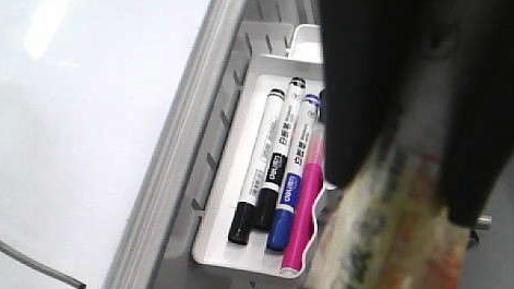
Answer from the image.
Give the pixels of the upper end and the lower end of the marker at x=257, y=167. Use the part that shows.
x=278, y=89 and x=236, y=243
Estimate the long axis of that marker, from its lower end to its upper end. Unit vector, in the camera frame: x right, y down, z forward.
[0.24, -0.83, 0.50]
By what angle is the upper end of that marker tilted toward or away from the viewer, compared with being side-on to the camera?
away by 29°
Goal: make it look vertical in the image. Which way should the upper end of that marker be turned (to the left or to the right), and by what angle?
turn it left by 15°
